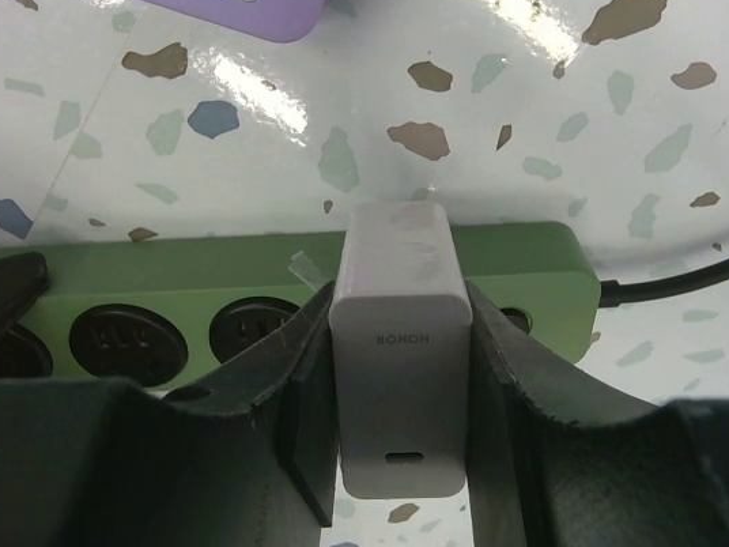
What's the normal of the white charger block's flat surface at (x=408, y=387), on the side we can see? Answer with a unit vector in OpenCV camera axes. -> (-0.06, 0.39, -0.92)
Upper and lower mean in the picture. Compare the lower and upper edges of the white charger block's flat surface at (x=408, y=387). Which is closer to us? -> The upper edge
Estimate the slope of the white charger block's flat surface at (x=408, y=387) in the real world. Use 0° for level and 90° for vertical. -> 14 deg
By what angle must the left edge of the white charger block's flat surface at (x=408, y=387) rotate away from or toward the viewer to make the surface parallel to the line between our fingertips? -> Turn it 1 deg away from the viewer
